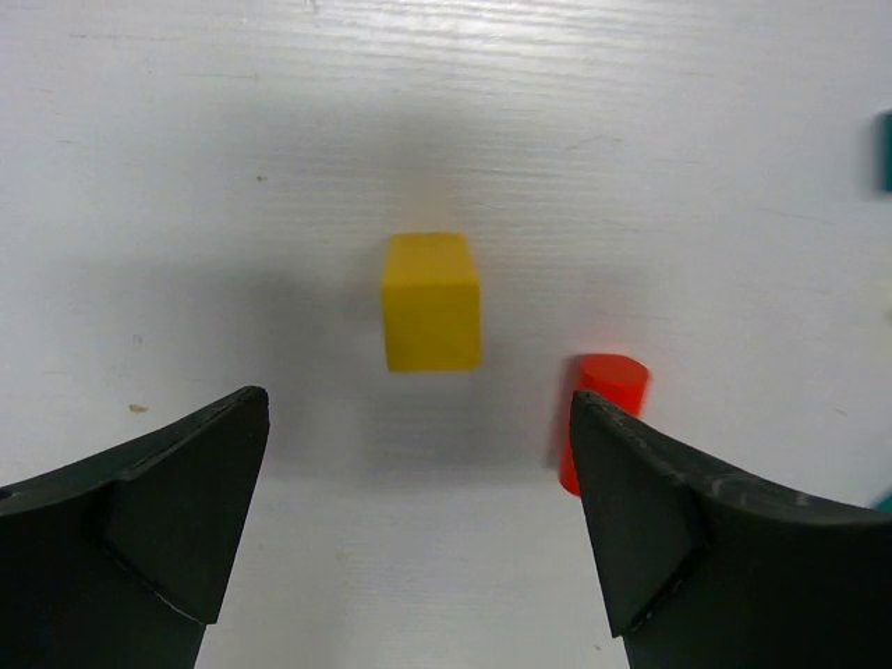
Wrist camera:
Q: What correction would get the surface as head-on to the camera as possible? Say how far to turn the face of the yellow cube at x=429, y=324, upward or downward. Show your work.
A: Normal (right, down, forward): [0.07, 0.40, -0.91]
Result: Turn it 22 degrees up
